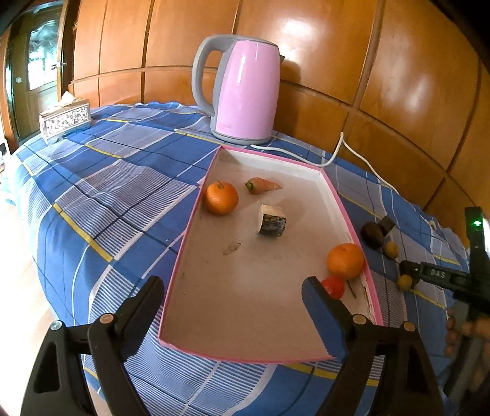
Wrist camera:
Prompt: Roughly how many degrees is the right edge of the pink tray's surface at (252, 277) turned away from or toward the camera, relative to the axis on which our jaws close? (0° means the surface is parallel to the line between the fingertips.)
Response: 8° away from the camera.

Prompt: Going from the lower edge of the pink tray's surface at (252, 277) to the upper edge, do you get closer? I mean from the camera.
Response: No.

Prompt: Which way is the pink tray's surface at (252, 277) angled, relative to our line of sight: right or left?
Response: Right.

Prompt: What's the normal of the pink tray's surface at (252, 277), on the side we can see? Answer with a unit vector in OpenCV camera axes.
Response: [0.20, -0.74, -0.64]

